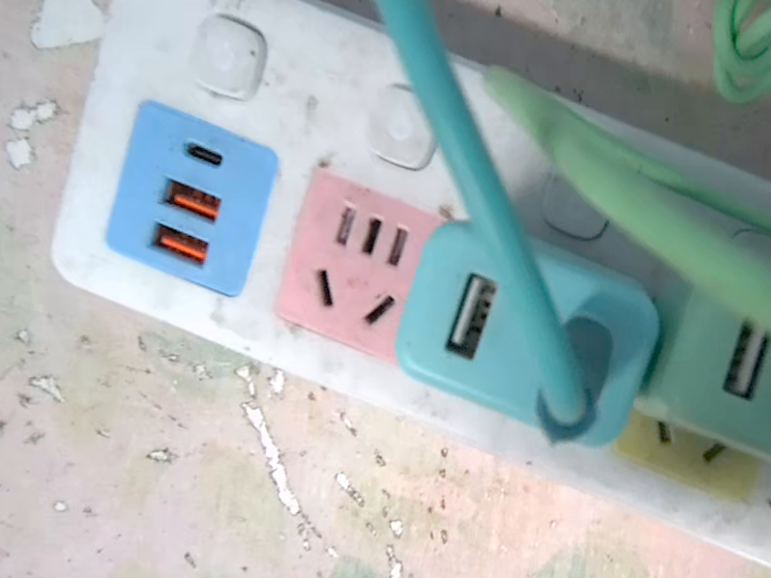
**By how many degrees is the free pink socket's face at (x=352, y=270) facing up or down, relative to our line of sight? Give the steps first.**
Normal (right, down, forward): (-0.31, 0.07, -0.95)
Result: Down by 3 deg.

